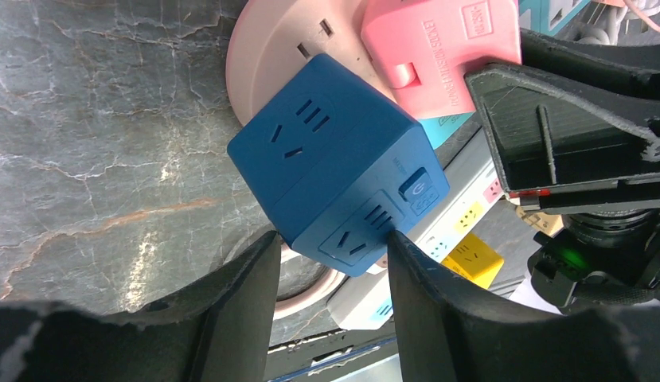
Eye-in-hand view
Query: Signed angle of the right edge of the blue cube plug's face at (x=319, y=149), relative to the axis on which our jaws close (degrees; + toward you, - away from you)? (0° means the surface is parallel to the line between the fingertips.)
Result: 23
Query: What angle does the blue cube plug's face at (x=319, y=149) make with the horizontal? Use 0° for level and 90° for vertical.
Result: 78 degrees
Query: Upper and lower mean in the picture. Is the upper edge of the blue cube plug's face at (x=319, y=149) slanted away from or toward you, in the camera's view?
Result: away
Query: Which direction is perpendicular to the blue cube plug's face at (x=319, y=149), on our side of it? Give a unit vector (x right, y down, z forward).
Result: x=-0.40, y=-0.26, z=-0.88
